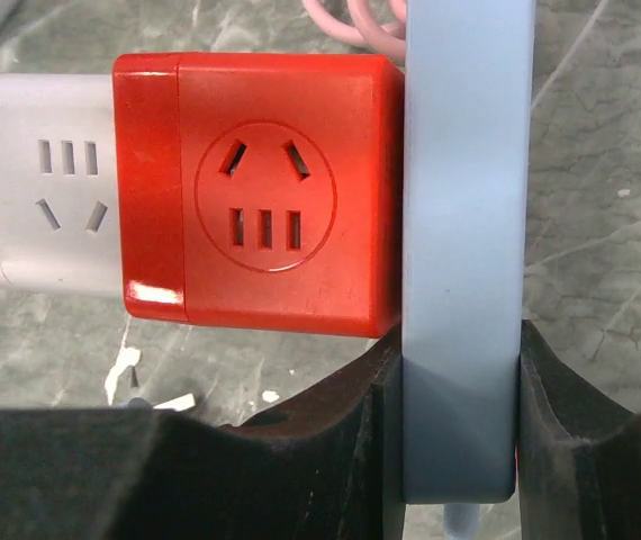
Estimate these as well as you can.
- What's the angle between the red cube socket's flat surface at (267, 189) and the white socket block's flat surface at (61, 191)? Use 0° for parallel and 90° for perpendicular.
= 4 degrees
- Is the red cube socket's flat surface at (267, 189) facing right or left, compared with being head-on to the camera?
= left
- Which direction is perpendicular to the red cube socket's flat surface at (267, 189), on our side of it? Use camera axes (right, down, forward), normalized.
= [-0.39, 0.13, -0.91]
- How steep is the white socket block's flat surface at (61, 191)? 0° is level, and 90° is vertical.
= 13 degrees
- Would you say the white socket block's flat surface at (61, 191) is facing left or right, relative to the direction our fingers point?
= left
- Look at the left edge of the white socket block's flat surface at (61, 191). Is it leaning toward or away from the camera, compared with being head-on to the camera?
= away
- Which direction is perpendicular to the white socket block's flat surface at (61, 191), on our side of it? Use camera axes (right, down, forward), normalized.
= [-0.44, 0.17, -0.88]
